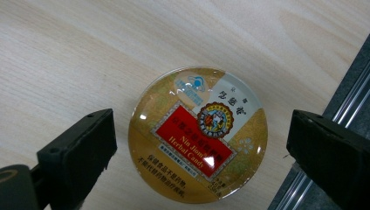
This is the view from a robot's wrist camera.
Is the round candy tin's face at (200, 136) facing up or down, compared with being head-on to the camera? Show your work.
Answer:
Normal (right, down, forward): (0.09, 0.12, -0.99)
Result: down
